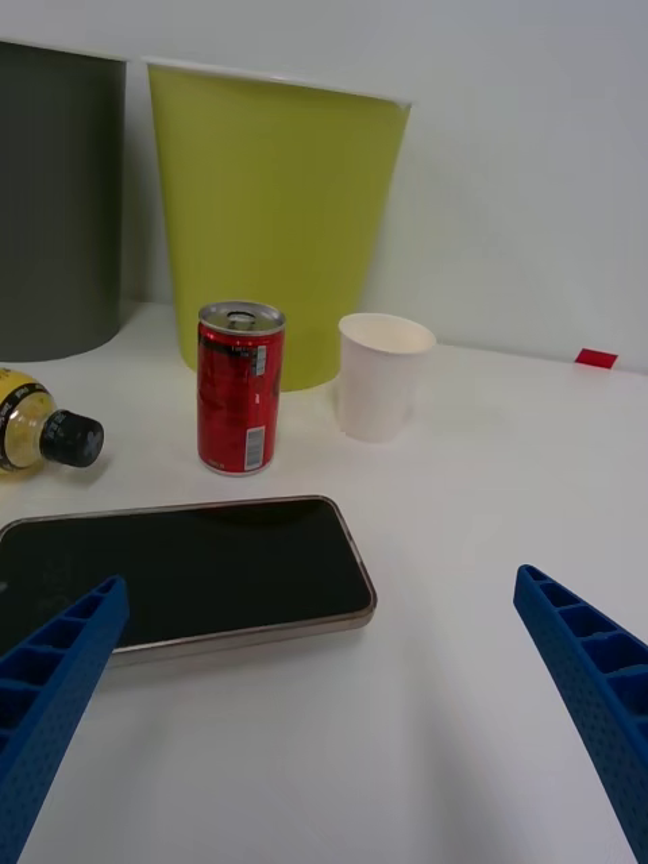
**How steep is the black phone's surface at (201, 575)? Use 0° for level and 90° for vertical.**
1 degree

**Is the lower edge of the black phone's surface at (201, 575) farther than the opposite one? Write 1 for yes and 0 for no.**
0

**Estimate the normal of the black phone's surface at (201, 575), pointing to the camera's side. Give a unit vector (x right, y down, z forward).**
(0.14, -0.83, -0.54)

